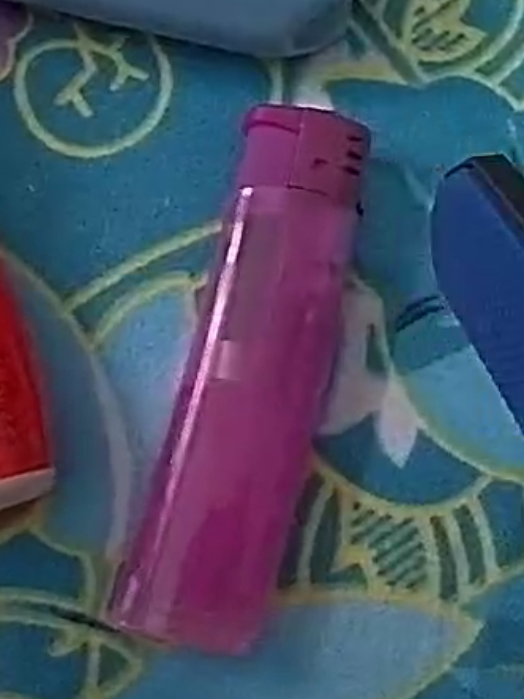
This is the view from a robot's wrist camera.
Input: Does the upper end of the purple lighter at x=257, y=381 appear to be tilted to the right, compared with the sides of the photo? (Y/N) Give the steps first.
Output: Ends: upper x=310, y=108; lower x=186, y=646
Result: Y
